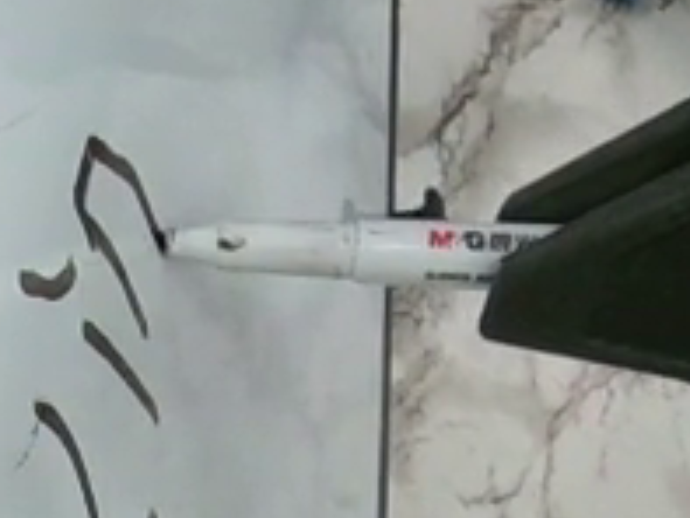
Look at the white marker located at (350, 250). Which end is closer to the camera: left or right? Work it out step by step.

Ends: left (166, 245); right (548, 257)
Axis, right to left (right, down, forward): [-0.98, -0.06, 0.21]
Result: the right end

